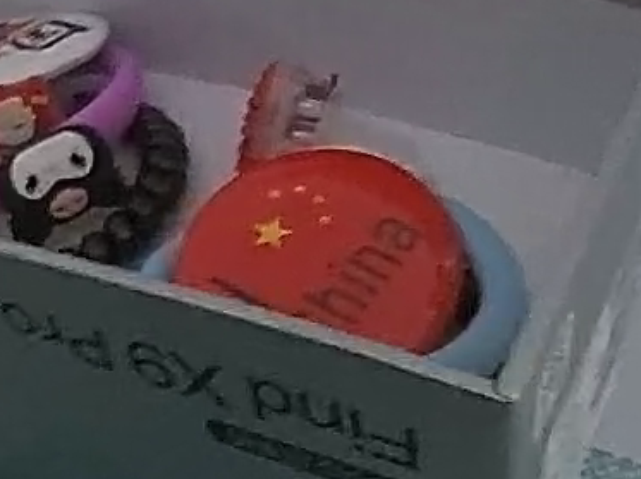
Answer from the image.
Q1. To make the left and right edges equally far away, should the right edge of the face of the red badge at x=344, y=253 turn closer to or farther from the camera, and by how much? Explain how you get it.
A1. Normal (right, down, forward): (-0.12, -0.50, -0.86)
Result: turn it 6 degrees farther from the camera

